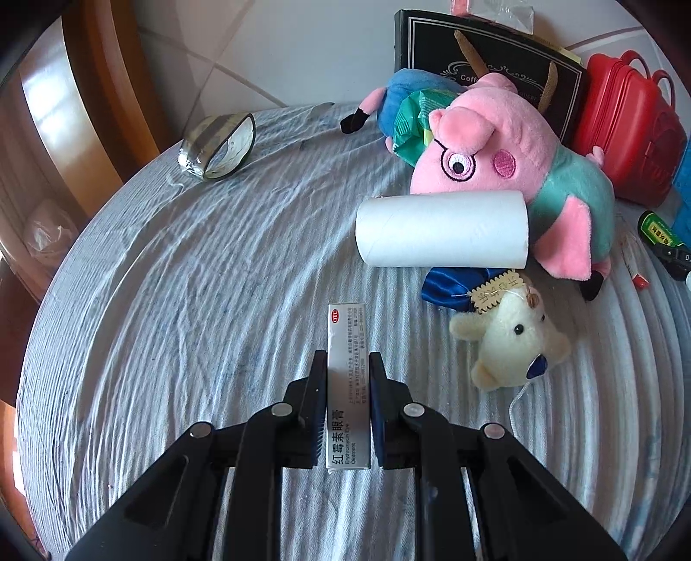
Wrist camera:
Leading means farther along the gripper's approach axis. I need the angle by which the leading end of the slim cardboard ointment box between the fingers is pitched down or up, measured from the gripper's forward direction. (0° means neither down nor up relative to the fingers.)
39° up.

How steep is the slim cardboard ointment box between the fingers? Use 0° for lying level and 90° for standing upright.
4°.

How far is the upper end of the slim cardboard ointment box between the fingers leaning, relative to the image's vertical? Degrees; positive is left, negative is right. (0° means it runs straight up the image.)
1

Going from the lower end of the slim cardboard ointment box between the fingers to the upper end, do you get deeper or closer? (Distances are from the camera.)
Deeper.

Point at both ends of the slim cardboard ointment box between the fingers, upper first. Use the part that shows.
[346, 303] and [350, 470]

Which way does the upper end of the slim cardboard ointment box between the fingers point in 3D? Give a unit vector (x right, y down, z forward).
x=-0.02, y=-0.78, z=0.62

